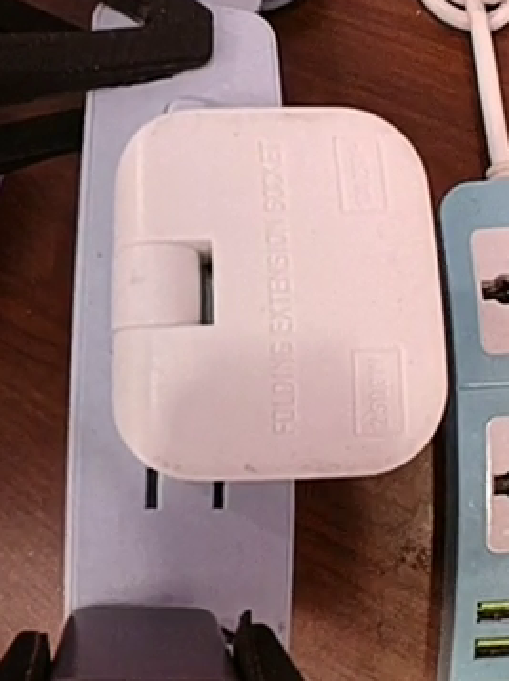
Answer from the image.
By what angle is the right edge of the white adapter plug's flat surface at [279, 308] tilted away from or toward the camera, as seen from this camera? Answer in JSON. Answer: {"direction": "away", "degrees": 4}
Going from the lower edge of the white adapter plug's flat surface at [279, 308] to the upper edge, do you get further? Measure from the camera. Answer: yep
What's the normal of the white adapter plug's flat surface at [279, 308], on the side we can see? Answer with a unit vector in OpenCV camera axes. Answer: x=0.02, y=-0.16, z=-0.99
